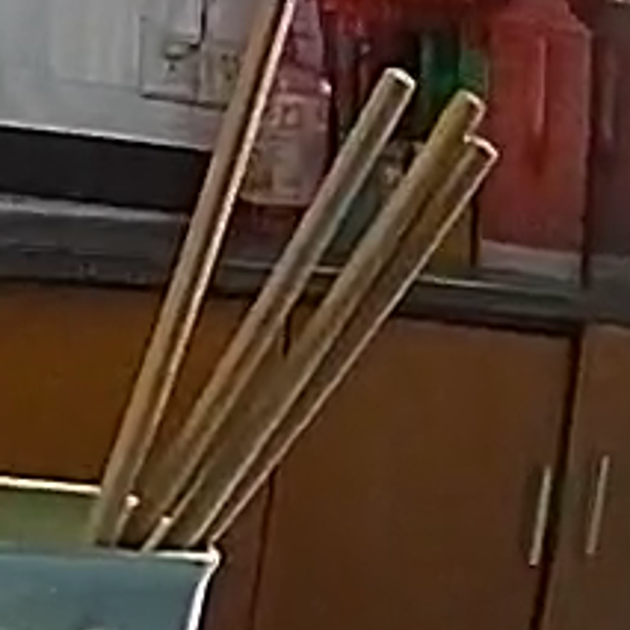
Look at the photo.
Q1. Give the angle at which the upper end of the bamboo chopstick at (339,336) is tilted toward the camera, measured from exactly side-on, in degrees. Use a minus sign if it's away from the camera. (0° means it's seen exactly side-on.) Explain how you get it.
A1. Ends: upper (484,113); lower (184,555)
Axis, lower to upper (right, down, forward): x=0.57, y=-0.79, z=-0.23
Result: 14

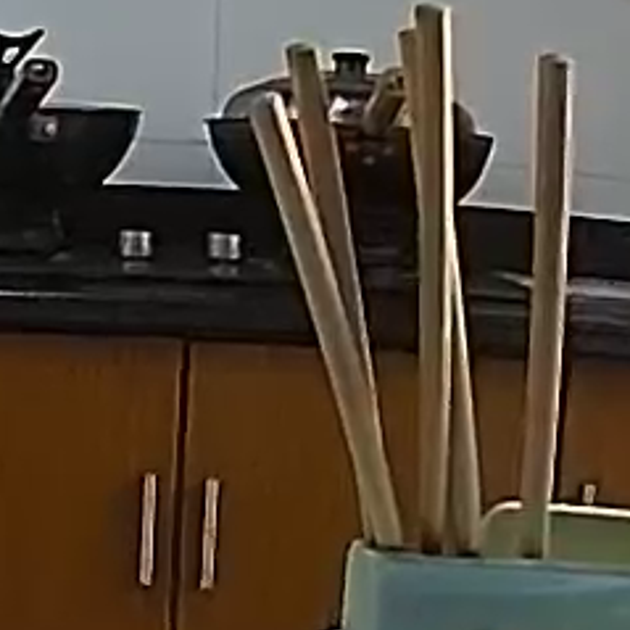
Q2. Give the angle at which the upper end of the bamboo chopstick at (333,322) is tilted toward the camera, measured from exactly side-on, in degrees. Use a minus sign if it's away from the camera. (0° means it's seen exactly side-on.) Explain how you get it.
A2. Ends: upper (267,95); lower (394,550)
Axis, lower to upper (right, down, forward): x=-0.23, y=-0.85, z=-0.48
Result: 30

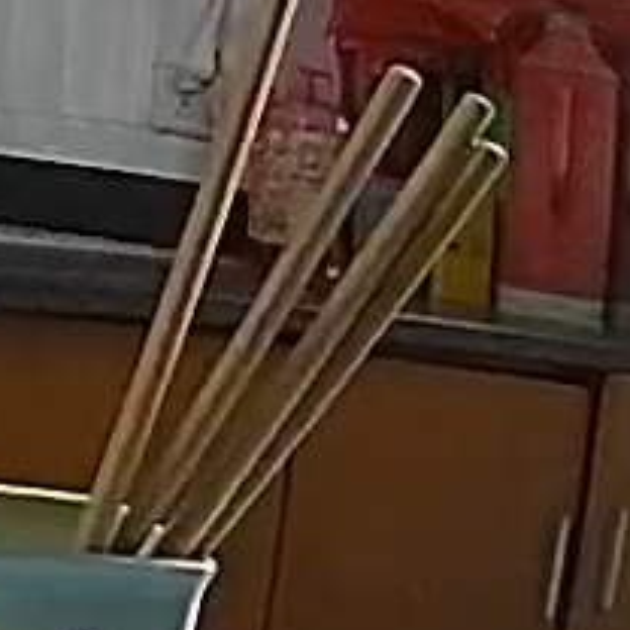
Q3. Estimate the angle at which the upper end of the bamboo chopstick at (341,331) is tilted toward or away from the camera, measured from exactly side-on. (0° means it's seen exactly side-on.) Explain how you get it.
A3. Ends: upper (499,112); lower (173,546)
Axis, lower to upper (right, down, forward): x=0.62, y=-0.78, z=-0.03
Result: 2° toward.

